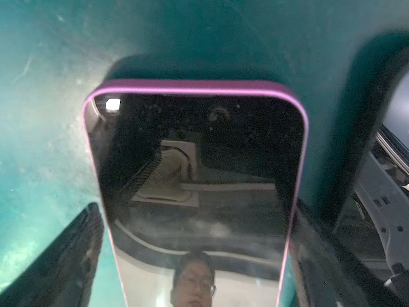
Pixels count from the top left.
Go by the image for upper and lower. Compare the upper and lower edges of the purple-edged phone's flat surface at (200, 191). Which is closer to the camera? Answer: Upper.
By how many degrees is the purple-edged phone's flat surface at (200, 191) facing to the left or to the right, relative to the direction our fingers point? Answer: 5 deg left.
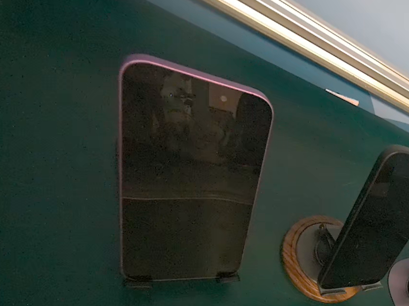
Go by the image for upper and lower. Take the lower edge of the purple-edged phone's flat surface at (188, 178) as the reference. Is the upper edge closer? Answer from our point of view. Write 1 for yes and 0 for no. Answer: 1
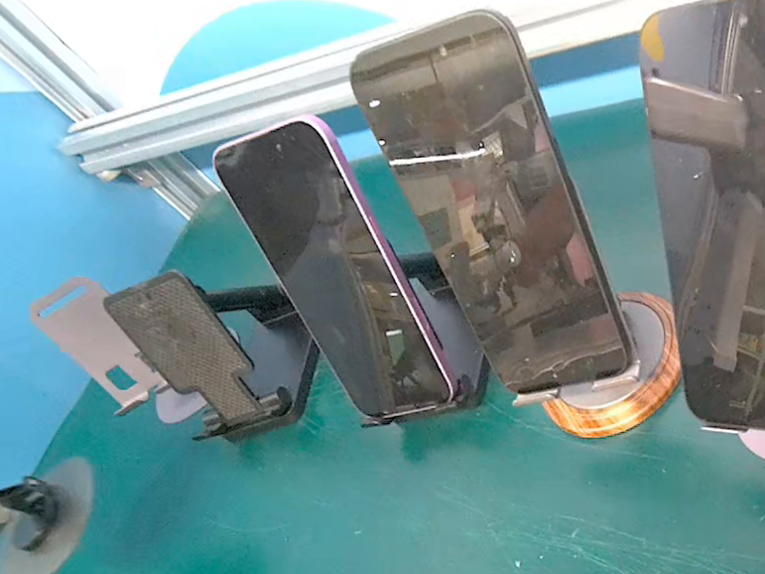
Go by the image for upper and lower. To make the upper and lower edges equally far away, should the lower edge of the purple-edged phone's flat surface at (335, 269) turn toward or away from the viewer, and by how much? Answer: Turn it 24 deg toward the viewer.
